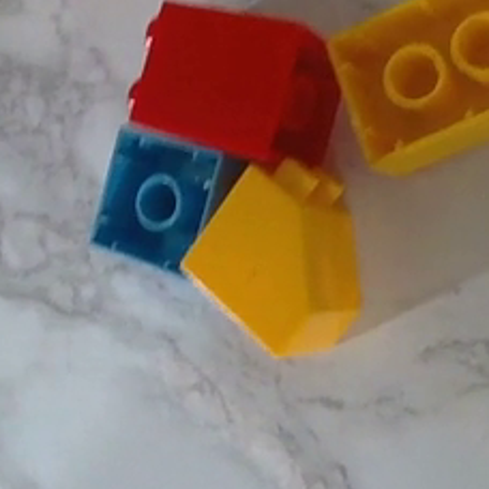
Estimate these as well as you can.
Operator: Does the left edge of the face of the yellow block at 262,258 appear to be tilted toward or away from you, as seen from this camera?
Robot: Away.
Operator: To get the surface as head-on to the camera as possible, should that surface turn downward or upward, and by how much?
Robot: Turn it 3° down.
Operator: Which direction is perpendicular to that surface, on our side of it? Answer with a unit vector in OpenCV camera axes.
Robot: [-0.46, -0.06, -0.88]
